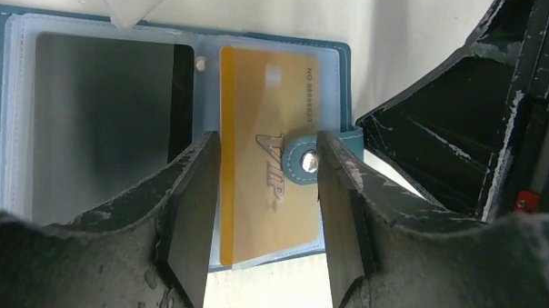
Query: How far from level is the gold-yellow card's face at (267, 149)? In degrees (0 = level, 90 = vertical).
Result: 5 degrees
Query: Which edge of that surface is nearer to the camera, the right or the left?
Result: the left edge
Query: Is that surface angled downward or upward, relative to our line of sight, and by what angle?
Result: downward by 5 degrees
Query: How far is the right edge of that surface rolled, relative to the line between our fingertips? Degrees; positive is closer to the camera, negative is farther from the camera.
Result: -31
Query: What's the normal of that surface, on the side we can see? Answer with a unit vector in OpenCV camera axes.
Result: (0.53, 0.08, -0.85)
